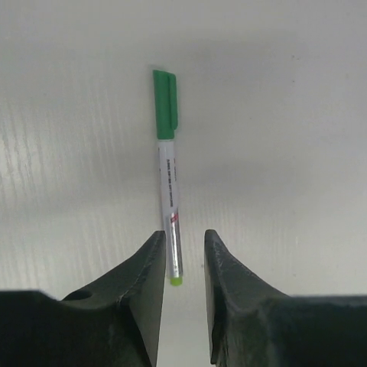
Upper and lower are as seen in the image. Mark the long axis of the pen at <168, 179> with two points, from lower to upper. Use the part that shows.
<175, 285> and <162, 70>

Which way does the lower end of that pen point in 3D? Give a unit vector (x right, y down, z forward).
x=0.04, y=0.96, z=0.26

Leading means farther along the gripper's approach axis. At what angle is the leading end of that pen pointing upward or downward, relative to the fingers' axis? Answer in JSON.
{"direction": "up", "degrees": 58}

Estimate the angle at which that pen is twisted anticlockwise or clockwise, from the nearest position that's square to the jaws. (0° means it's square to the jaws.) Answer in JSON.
{"direction": "anticlockwise", "degrees": 2}

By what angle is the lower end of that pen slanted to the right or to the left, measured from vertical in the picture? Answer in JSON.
{"direction": "right", "degrees": 3}

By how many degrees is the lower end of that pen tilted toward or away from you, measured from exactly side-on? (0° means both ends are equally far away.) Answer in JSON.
{"direction": "away", "degrees": 16}

